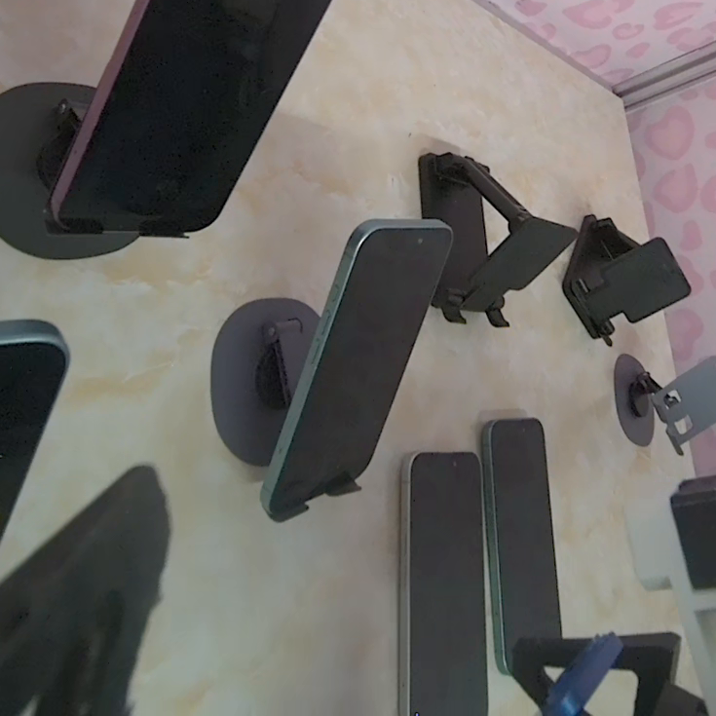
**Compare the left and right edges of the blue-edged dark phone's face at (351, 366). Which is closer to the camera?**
the left edge

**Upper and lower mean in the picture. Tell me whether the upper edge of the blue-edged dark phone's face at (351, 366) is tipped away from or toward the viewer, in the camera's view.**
toward the viewer

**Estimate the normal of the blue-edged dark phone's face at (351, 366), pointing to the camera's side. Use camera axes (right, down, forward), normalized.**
x=0.63, y=0.54, z=-0.55

